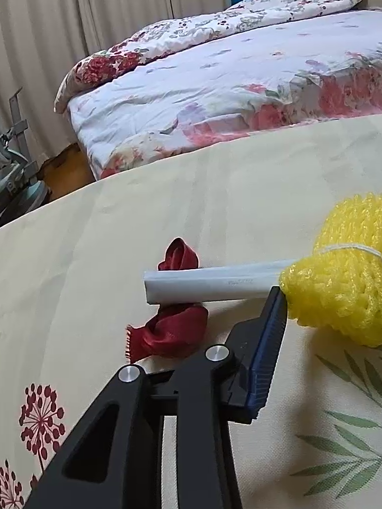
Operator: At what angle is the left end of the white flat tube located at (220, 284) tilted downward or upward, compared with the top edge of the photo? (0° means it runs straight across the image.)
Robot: downward by 7°
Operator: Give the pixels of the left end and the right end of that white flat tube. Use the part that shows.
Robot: (144, 291) and (296, 273)
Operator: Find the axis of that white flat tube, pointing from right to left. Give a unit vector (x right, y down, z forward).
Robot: (-0.99, 0.10, -0.04)
